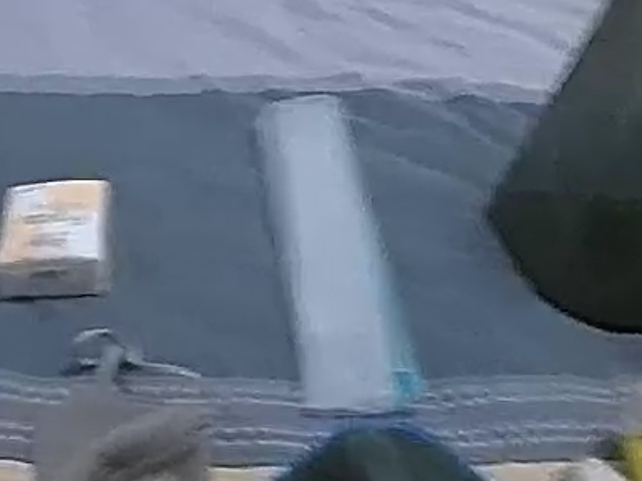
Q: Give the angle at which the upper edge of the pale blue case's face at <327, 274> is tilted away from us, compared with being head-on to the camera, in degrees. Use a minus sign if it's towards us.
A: 47
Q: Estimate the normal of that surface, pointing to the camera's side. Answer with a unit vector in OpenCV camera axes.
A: [-0.12, -0.75, -0.65]
